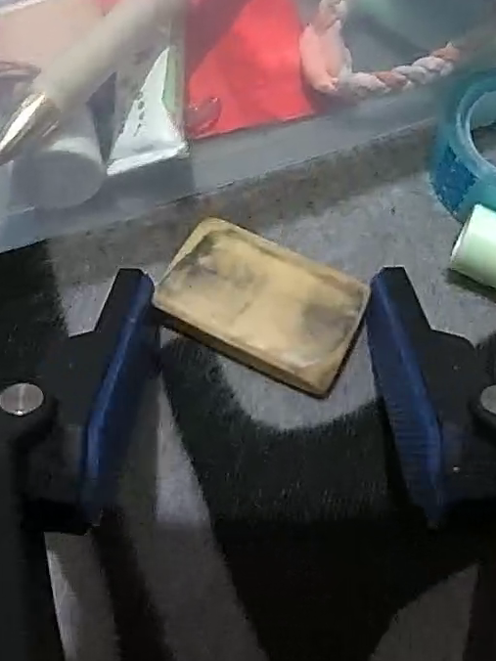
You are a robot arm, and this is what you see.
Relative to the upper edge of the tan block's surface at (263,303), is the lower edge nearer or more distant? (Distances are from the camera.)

Nearer

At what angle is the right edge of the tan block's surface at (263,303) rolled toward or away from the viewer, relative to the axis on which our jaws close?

Toward the viewer by 1°

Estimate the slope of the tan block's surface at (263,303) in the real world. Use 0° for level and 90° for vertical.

2°

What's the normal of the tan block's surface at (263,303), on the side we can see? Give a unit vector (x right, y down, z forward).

x=-0.03, y=-0.30, z=-0.95

